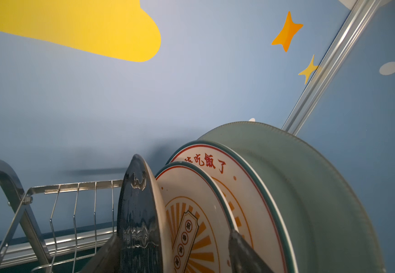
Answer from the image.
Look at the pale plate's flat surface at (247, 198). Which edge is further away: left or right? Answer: The left edge.
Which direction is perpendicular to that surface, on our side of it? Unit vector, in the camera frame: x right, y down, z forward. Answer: [-0.77, -0.22, -0.60]
